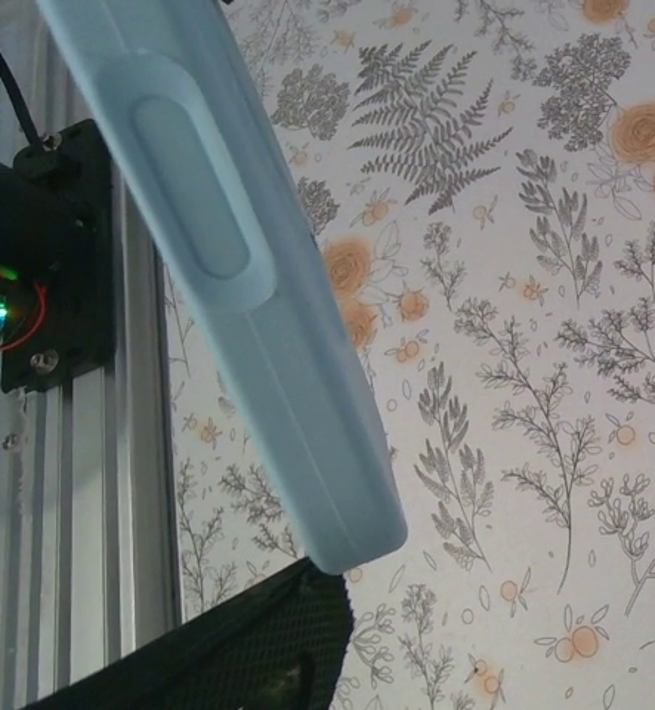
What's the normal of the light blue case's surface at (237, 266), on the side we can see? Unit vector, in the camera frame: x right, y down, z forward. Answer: (-0.03, 0.12, -0.99)
